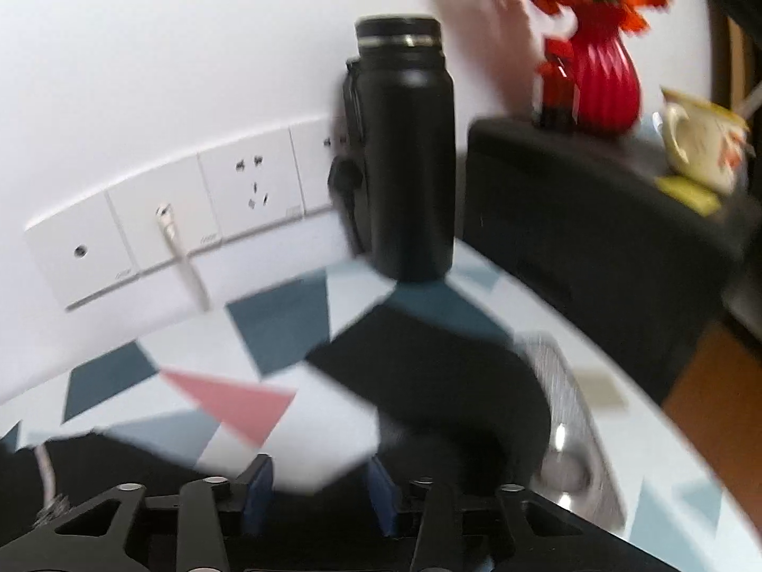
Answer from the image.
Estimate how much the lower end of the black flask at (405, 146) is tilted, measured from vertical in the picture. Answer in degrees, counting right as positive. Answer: 3
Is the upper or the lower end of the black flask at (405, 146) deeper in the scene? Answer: Lower.
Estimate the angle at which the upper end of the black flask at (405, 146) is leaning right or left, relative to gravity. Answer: Right by 1°.
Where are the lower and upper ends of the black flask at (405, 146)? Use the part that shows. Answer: (409, 281) and (393, 15)
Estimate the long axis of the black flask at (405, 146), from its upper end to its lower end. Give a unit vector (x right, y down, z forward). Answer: x=0.04, y=0.83, z=0.55
